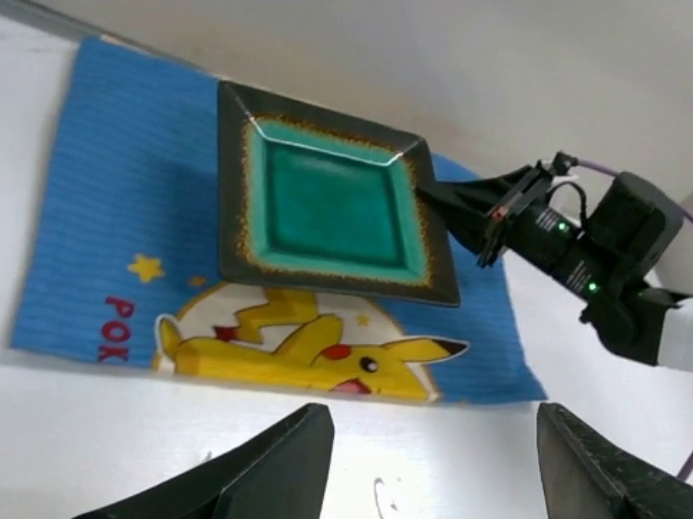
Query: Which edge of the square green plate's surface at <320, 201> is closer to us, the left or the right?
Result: the left edge
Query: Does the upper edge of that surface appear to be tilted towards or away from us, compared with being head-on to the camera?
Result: away from us
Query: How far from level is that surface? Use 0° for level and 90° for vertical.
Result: 6 deg
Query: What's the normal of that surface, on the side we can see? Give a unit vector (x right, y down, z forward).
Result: [0.35, -0.53, -0.77]
